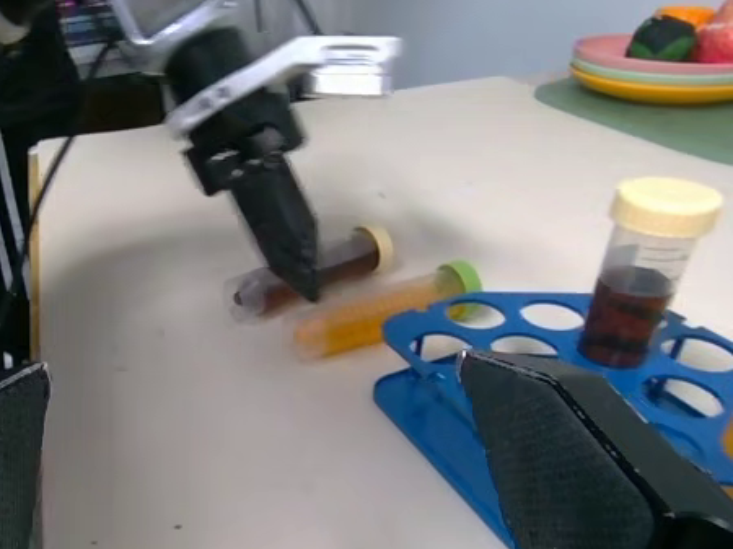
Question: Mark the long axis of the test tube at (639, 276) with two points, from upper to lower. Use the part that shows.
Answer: (674, 179) and (607, 365)

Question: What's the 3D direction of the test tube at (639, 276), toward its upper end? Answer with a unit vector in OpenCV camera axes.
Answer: [0.04, -0.87, -0.49]

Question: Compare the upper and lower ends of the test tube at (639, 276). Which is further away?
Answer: lower

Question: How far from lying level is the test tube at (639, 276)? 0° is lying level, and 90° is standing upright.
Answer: 90 degrees

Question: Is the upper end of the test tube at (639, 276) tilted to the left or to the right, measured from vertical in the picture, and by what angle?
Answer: 20 degrees right

